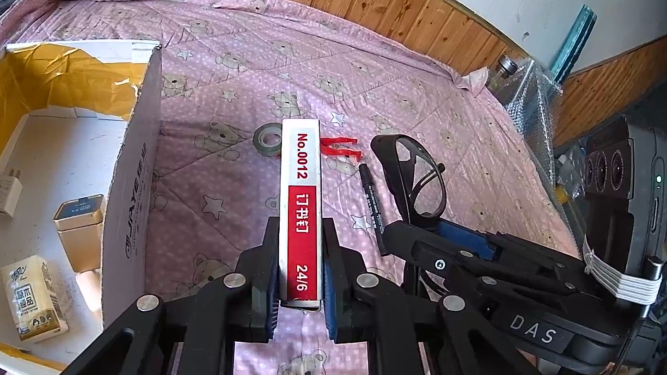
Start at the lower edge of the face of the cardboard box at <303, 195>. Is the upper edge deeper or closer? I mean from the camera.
deeper

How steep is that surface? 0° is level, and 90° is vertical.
23 degrees

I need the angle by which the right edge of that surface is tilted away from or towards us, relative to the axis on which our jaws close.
2 degrees away

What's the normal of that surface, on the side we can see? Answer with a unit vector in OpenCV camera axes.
[0.17, -0.27, -0.95]

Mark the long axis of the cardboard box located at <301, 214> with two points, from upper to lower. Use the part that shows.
<304, 119> and <298, 308>

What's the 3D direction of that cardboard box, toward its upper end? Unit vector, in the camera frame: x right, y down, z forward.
[0.00, -0.97, 0.23]

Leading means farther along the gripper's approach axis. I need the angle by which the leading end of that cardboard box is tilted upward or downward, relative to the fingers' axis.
54 degrees up

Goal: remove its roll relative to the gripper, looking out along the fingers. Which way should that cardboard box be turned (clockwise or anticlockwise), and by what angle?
turn it 2 degrees anticlockwise

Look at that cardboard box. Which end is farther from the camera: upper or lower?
upper

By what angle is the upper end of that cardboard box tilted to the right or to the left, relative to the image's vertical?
2 degrees right

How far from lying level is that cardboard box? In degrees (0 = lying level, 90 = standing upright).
20 degrees

